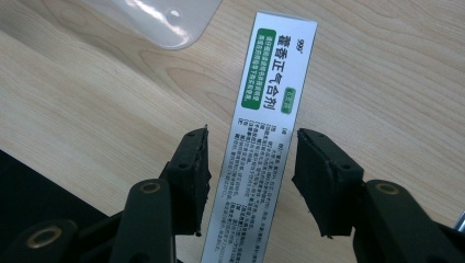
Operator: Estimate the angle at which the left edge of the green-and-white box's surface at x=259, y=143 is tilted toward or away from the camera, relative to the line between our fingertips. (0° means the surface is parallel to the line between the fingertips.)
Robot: away by 4 degrees
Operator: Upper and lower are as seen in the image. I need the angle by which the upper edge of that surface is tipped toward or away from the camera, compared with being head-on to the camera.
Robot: toward by 5 degrees
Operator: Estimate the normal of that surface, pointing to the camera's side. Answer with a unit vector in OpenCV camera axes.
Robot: (-0.06, 0.03, -1.00)
